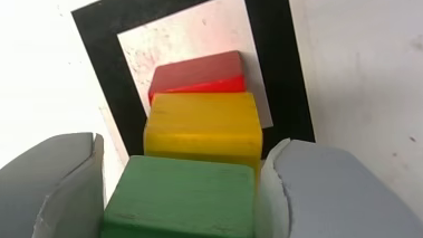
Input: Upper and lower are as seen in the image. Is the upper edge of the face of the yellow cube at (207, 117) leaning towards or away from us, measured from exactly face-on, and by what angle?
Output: Away by 62 degrees
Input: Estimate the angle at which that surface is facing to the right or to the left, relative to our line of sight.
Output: 0 degrees
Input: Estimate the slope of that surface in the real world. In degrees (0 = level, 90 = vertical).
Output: 85 degrees
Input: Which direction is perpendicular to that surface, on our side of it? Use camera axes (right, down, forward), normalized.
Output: [0.00, -0.88, -0.47]
